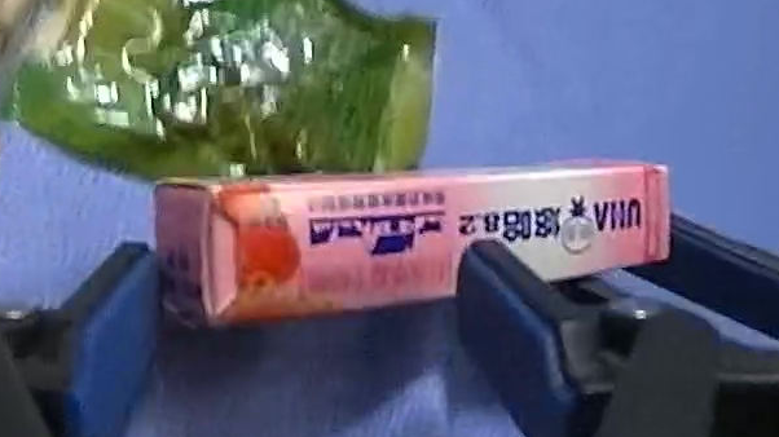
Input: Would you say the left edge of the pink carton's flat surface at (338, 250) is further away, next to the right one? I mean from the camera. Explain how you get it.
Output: Normal (right, down, forward): (0.57, 0.07, -0.82)
Result: no
